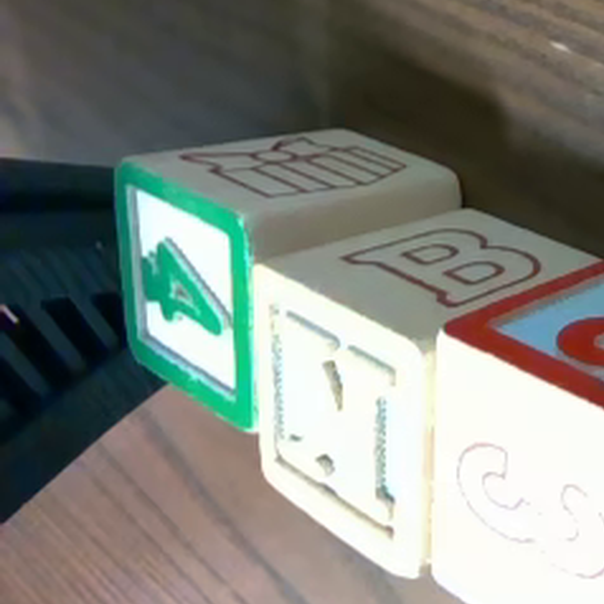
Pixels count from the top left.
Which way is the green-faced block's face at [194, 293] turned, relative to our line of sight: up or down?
Down
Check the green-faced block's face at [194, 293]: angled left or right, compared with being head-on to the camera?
Left
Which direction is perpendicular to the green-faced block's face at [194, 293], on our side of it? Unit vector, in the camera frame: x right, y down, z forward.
(-0.82, 0.25, -0.51)
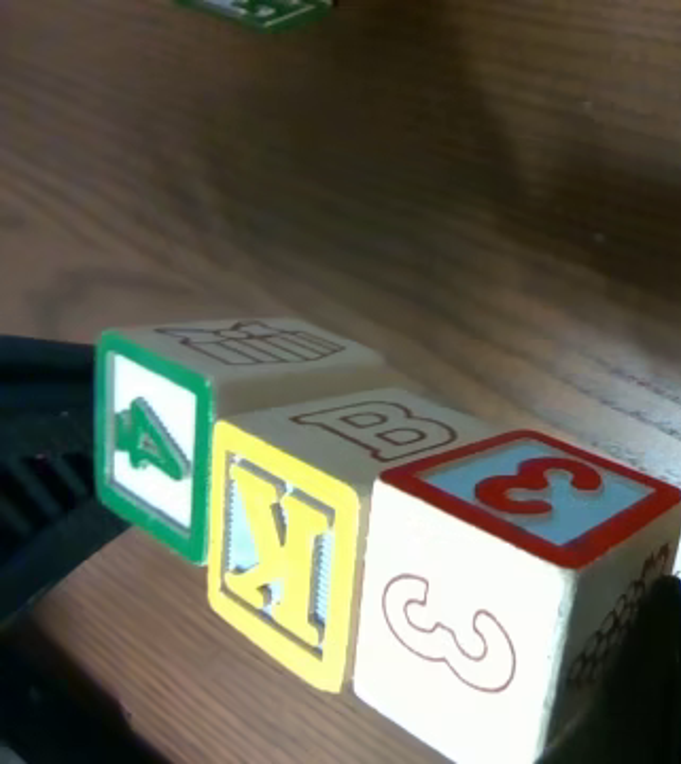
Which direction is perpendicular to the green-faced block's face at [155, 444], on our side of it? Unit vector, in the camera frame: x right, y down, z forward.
(-0.73, 0.07, -0.67)
